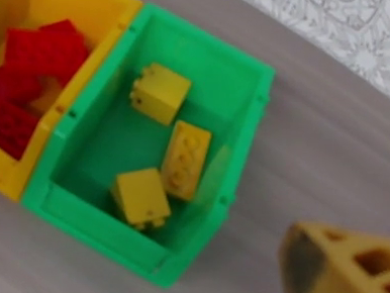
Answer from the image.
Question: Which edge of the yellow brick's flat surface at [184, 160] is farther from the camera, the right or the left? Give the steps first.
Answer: Normal (right, down, forward): (0.33, -0.42, -0.85)
Result: right

